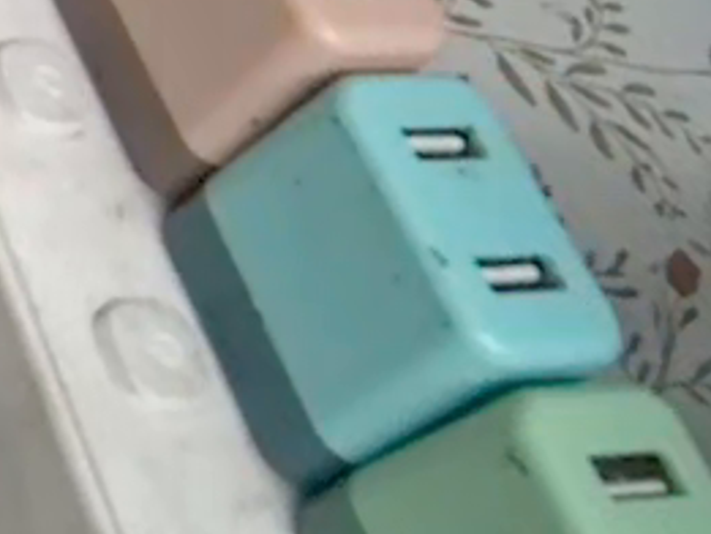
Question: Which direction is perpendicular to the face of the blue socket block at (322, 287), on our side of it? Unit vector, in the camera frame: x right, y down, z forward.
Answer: [-0.68, 0.06, -0.73]

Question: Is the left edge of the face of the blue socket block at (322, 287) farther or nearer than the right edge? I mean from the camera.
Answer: Farther.

